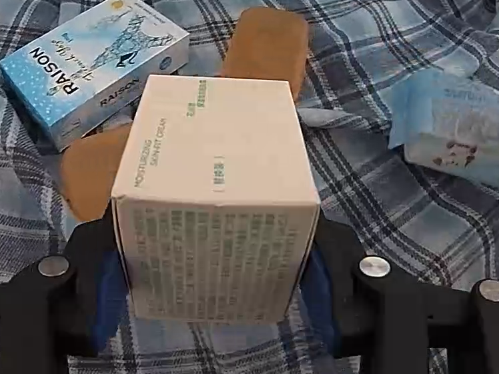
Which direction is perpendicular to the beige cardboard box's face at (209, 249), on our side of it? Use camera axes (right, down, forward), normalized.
(0.06, 0.66, -0.75)
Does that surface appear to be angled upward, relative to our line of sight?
No
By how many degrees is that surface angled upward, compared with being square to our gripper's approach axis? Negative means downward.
-11
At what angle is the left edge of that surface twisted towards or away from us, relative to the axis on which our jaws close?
Away by 1 deg
